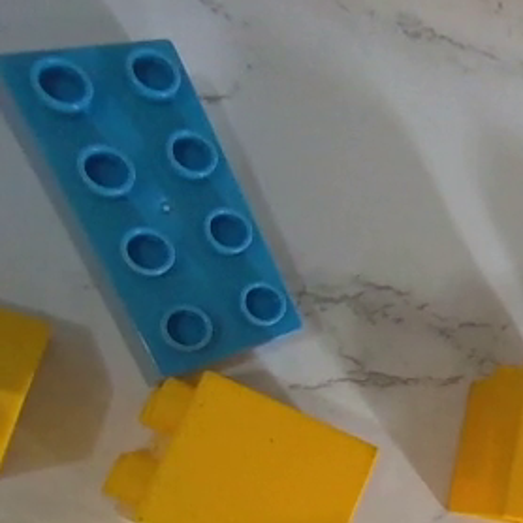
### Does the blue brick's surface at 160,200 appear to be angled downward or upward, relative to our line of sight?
upward

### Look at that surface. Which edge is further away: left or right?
the right edge

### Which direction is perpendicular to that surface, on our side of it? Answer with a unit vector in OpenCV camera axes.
[0.25, -0.19, -0.95]

